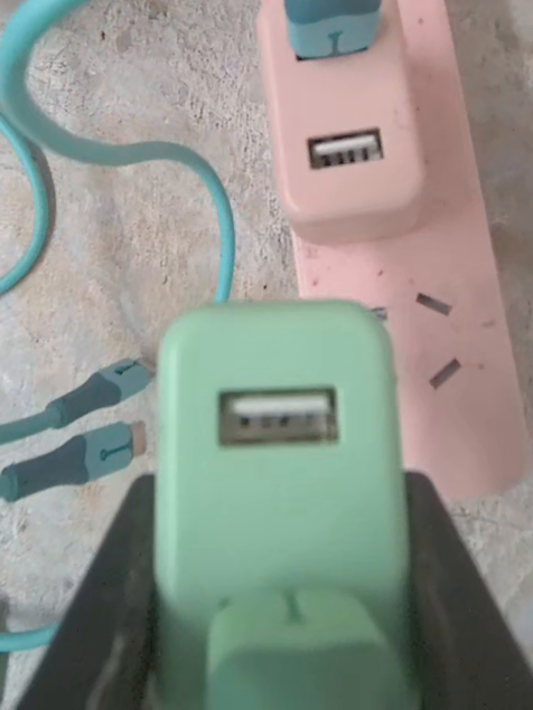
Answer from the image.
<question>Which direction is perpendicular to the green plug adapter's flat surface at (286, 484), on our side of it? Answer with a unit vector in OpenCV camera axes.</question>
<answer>x=0.04, y=0.01, z=-1.00</answer>
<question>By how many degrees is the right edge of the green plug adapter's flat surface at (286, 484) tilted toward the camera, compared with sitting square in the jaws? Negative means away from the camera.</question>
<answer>-3</answer>
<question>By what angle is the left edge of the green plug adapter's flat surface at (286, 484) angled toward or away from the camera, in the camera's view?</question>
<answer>4 degrees toward the camera</answer>
